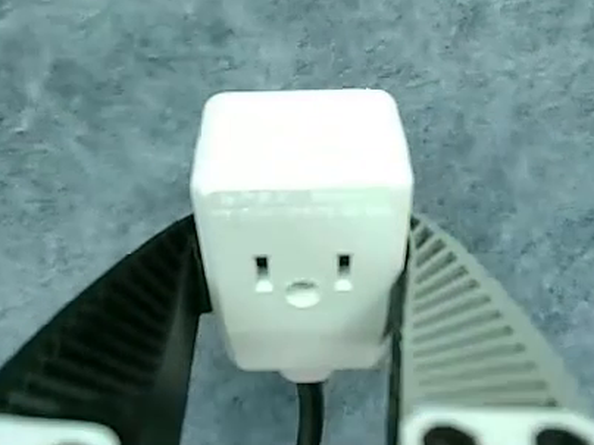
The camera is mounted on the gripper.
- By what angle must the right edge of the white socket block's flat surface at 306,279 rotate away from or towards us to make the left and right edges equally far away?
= Turn it towards us by 3°
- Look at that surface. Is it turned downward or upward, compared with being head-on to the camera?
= Down
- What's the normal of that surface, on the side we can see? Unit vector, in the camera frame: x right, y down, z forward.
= [0.02, 0.69, -0.72]
